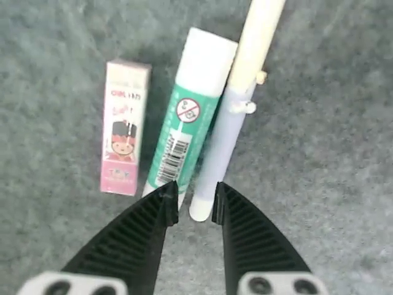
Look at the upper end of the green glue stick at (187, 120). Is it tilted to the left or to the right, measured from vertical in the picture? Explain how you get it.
Ends: upper (217, 35); lower (158, 201)
Result: right
